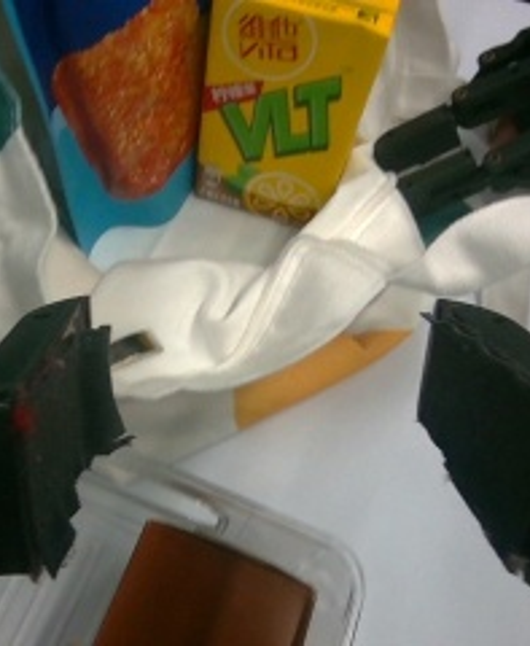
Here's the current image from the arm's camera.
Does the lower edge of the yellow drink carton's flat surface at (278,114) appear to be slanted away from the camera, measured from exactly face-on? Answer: yes
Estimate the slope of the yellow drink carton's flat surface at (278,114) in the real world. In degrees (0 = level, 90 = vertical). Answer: 88°
